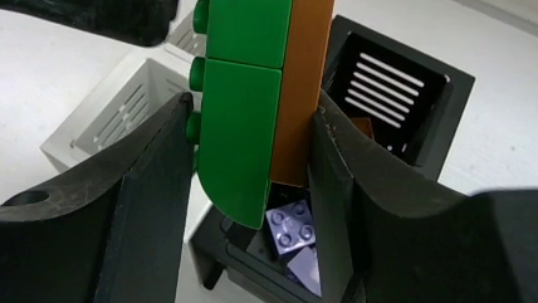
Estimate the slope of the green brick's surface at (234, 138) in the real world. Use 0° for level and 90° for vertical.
59 deg.
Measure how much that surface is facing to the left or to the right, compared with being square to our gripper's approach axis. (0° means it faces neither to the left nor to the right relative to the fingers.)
Left by 6 deg.
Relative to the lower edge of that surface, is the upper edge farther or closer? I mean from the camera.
Closer.
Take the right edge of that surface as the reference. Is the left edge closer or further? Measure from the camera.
Further.
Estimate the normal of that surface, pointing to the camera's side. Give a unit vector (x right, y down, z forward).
[-0.09, 0.55, -0.83]
